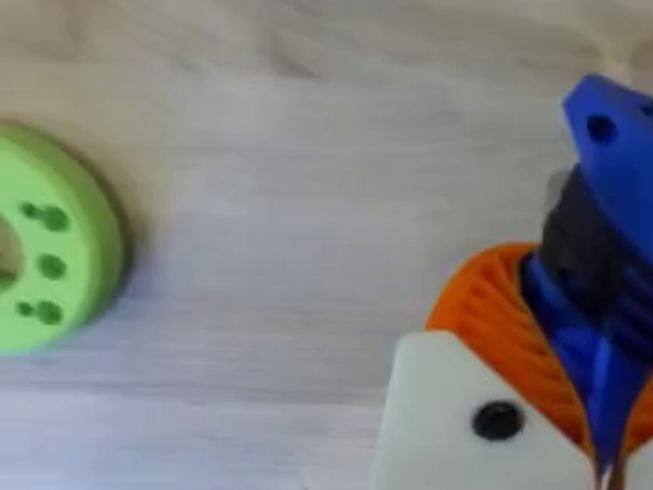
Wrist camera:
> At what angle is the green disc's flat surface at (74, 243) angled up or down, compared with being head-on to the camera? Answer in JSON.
{"direction": "down", "degrees": 17}
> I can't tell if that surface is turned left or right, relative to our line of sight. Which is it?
Left.
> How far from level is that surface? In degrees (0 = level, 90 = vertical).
1°.
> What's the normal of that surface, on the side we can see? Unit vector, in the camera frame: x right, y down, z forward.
x=-0.34, y=0.24, z=-0.91
